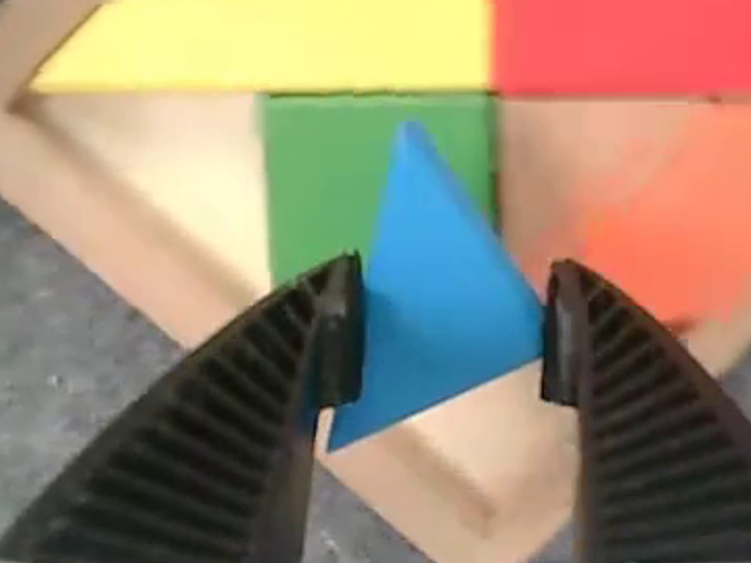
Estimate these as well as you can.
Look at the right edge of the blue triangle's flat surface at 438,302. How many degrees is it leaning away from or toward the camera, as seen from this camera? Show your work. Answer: Normal (right, down, forward): (-0.18, 0.27, -0.95)
Result: 7 deg toward.
